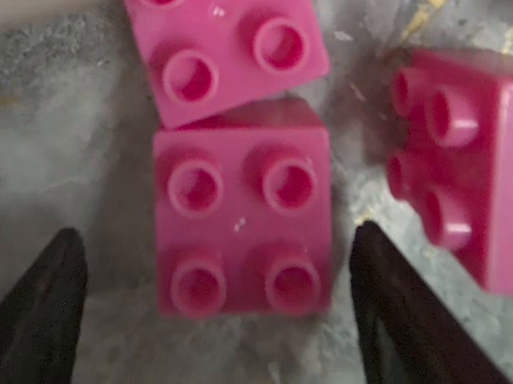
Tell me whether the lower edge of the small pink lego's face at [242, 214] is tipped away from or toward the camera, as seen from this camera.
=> Away from the camera.
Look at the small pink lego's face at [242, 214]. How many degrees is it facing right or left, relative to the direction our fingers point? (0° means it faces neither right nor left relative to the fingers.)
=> Left by 2 deg.
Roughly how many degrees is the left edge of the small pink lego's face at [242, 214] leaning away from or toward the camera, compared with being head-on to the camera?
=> Toward the camera by 3 deg.
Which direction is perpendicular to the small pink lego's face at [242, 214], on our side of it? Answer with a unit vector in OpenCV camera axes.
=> [0.07, 0.39, -0.92]
